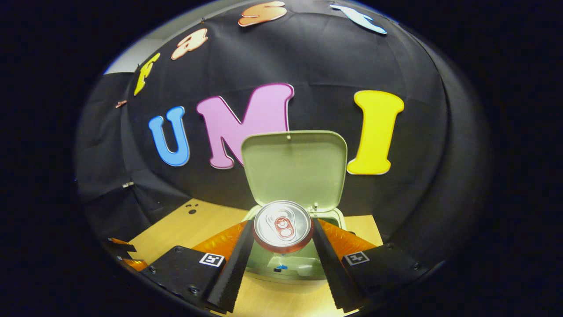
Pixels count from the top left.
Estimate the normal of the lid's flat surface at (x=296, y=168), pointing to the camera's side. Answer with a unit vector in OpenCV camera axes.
(-0.23, 0.42, -0.88)
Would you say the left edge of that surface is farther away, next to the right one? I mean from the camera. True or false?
True.
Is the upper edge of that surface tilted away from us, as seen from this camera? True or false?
False.
